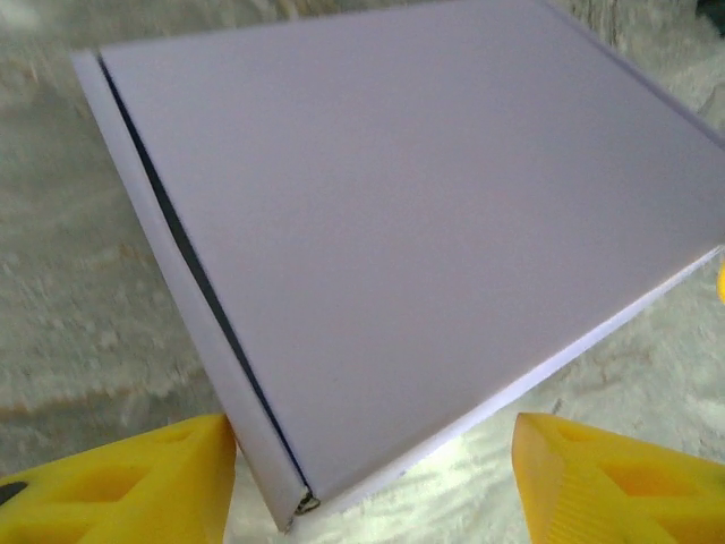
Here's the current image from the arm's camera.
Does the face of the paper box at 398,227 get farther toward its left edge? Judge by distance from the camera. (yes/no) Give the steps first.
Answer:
Normal (right, down, forward): (0.19, -0.52, -0.83)
Result: No
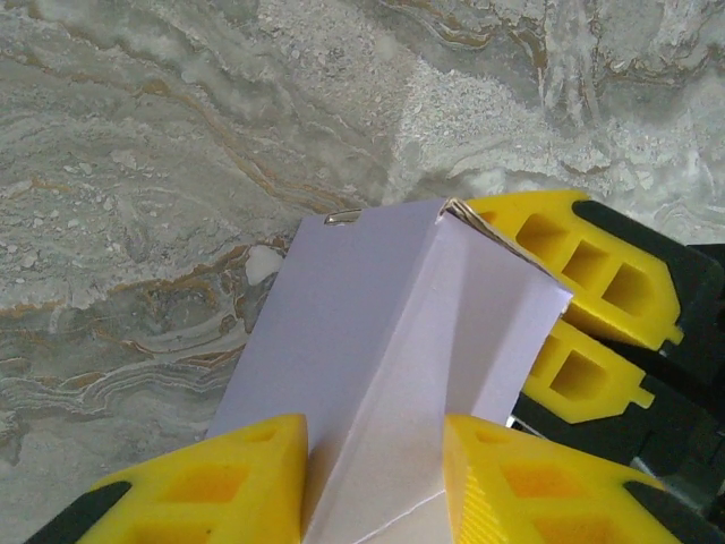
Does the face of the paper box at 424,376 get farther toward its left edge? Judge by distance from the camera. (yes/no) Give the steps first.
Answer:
Normal (right, down, forward): (0.31, 0.07, -0.95)
Result: No
